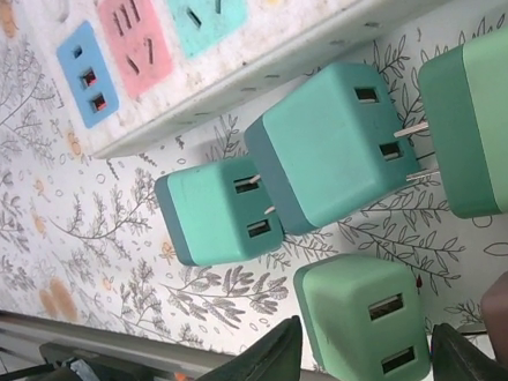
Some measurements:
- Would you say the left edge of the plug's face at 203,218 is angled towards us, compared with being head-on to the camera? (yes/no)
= no
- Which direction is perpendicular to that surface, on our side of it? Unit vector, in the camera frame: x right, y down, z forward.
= (-0.69, 0.20, -0.70)
